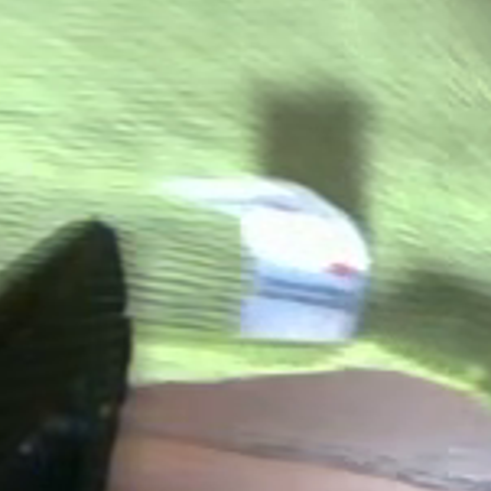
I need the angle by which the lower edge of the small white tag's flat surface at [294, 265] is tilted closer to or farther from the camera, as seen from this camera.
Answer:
16 degrees farther from the camera
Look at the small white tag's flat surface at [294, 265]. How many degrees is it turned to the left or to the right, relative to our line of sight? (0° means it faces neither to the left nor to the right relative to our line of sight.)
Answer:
30 degrees to the left
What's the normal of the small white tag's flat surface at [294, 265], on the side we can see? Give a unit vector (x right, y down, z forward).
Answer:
[-0.52, 0.22, -0.82]
